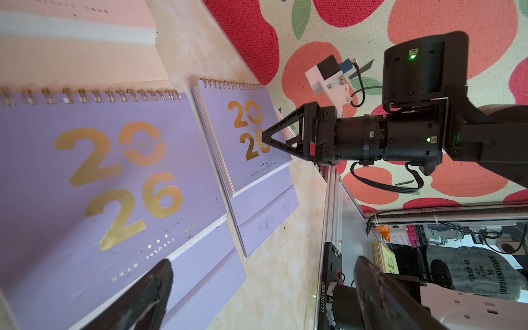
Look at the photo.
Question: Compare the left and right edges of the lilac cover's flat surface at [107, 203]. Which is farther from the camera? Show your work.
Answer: Normal (right, down, forward): x=0.75, y=-0.21, z=-0.63
Result: the right edge

